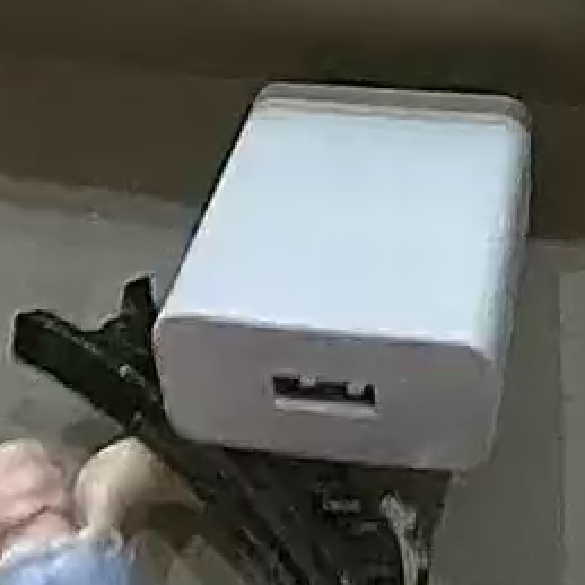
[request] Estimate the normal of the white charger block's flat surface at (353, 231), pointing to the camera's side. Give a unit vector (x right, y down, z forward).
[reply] (-0.11, -0.70, -0.70)
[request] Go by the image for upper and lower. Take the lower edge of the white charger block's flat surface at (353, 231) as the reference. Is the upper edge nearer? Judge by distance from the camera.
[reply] No.
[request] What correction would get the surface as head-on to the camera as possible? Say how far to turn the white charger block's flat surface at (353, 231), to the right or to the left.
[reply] Turn it right by 7 degrees.
